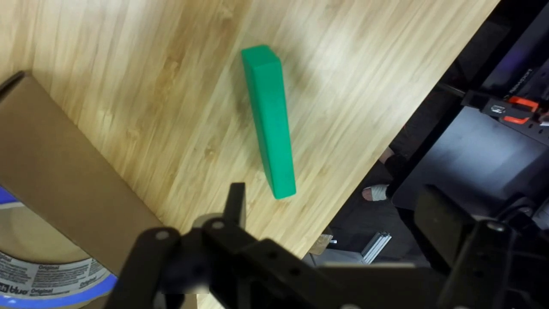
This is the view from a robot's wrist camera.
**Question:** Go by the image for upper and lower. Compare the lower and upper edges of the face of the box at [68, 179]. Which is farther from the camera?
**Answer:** The upper edge.

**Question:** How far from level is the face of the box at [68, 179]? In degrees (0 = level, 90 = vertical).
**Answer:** 82°.

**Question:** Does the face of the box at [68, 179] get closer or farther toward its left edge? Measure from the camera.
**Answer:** Closer.

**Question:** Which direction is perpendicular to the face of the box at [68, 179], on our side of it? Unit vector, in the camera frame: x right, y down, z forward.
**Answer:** [0.95, -0.30, -0.07]

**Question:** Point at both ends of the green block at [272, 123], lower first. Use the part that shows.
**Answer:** [284, 197] and [259, 45]

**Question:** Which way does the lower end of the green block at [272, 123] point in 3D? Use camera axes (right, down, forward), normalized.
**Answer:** [0.13, 0.78, 0.61]

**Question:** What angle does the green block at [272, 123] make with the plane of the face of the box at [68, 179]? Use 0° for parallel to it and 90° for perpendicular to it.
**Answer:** 9°.

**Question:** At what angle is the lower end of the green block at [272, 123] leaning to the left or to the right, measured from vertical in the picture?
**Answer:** To the right by 9°.

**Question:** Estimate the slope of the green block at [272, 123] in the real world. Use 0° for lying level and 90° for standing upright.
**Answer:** 0°.

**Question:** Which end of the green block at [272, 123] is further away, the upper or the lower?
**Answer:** The lower end.

